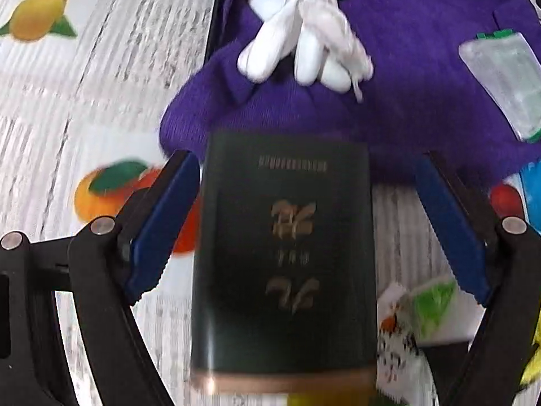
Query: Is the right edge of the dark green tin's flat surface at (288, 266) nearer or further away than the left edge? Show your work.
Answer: Normal (right, down, forward): (0.13, -0.19, -0.97)
Result: Further away.
